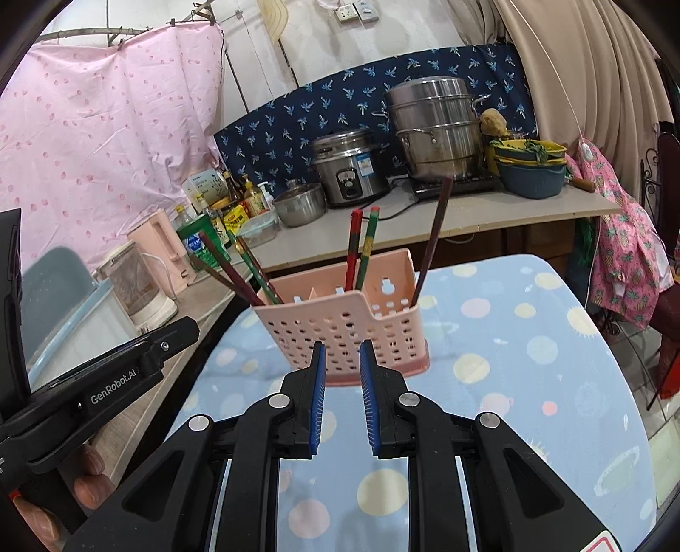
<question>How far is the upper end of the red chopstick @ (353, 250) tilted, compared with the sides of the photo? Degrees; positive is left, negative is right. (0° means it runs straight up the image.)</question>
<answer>-6</answer>
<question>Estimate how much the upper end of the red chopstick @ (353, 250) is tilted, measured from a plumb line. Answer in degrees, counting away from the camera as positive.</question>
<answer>-9</answer>
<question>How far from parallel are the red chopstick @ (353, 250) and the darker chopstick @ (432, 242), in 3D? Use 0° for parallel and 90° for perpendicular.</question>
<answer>2°</answer>
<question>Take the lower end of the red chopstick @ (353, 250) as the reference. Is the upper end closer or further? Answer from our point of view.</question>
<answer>closer</answer>
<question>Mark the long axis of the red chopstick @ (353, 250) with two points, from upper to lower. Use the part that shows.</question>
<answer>(357, 208) and (348, 291)</answer>
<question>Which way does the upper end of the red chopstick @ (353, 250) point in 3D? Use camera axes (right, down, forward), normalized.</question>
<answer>[0.07, -0.80, -0.59]</answer>
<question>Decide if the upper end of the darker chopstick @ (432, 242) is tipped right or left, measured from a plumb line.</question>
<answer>right</answer>
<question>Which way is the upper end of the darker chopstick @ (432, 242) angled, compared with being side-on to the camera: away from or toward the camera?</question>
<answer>toward</answer>
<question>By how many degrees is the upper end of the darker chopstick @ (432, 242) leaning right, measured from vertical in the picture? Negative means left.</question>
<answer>16</answer>
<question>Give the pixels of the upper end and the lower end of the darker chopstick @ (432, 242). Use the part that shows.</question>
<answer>(449, 177) and (412, 308)</answer>
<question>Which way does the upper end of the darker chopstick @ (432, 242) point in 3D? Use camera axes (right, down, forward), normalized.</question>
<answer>[0.06, -0.78, -0.62]</answer>
